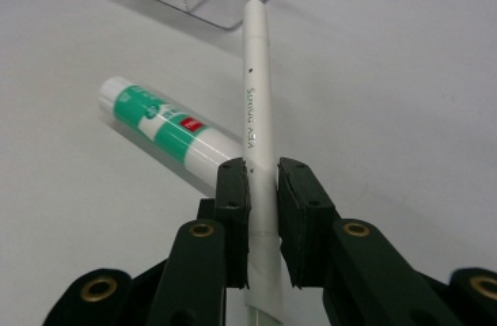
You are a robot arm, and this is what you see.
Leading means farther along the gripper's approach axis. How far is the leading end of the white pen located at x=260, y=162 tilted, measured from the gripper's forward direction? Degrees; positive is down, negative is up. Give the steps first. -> Ends: upper x=253, y=0; lower x=267, y=325
Axis, lower to upper (right, down, forward): x=-0.02, y=-0.93, z=0.36
Fingers: x=-0.05, y=-0.31, z=0.95
Result: -51
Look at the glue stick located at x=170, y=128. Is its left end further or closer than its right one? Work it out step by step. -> Ends: left x=102, y=86; right x=231, y=166
Axis, right to left (right, down, forward): x=-0.82, y=-0.49, z=0.31
Result: Further.
